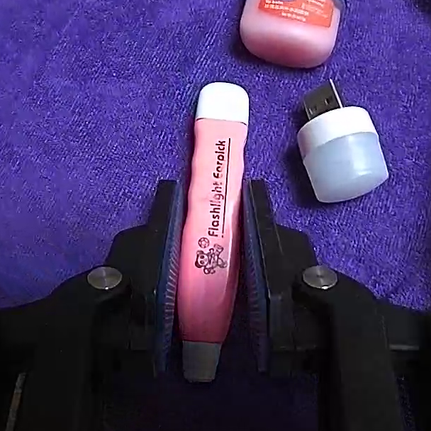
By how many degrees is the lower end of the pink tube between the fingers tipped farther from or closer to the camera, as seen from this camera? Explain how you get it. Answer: Ends: lower (195, 381); upper (225, 82)
Axis, upper to lower (right, down, forward): [-0.09, 0.97, -0.24]
Result: Closer to the camera by 13°
